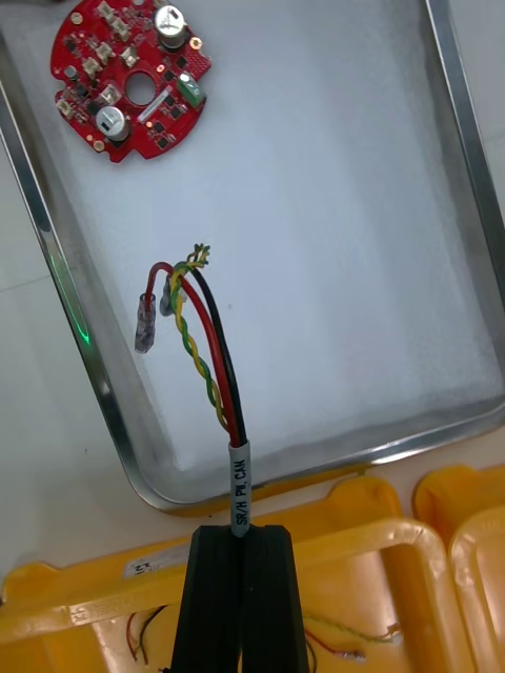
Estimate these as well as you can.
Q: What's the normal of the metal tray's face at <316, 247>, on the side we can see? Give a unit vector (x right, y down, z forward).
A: [0.00, 0.13, -0.99]
